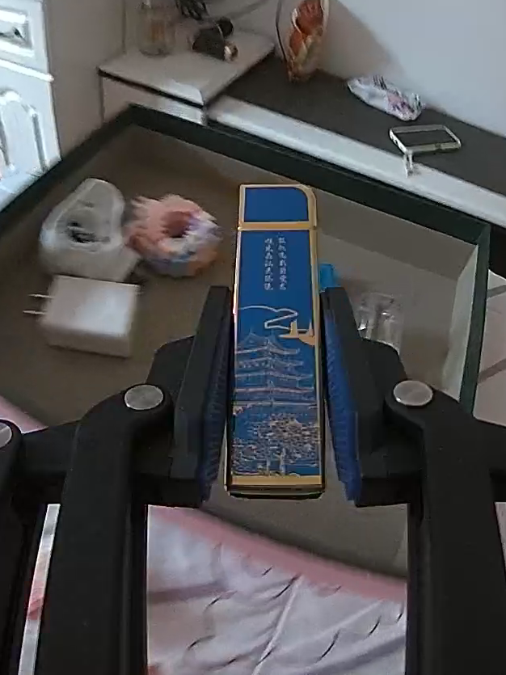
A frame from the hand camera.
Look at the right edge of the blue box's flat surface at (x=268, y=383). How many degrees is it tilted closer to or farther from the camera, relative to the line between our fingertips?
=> 0 degrees
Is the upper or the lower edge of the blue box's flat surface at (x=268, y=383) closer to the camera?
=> lower
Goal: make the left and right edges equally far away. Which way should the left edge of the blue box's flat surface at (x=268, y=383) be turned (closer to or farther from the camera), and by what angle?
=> 0 degrees
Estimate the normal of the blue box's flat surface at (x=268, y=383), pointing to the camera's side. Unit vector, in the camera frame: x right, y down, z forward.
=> (-0.02, -0.47, -0.88)
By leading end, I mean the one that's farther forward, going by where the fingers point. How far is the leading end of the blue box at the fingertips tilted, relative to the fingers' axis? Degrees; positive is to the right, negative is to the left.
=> 0
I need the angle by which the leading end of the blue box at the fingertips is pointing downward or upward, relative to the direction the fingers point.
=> up by 29 degrees
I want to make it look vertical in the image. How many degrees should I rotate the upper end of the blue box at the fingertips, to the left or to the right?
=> 0 degrees
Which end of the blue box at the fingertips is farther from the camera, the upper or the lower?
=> upper
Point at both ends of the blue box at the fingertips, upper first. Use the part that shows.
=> (x=275, y=184) and (x=277, y=498)
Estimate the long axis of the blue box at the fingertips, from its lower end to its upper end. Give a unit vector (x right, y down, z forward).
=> (0.02, -0.88, 0.47)
